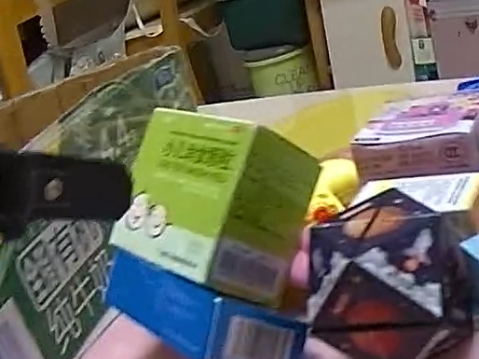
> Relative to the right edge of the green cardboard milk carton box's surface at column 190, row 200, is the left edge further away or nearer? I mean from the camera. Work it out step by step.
Normal (right, down, forward): [-0.65, -0.38, -0.66]
Result: Further away.
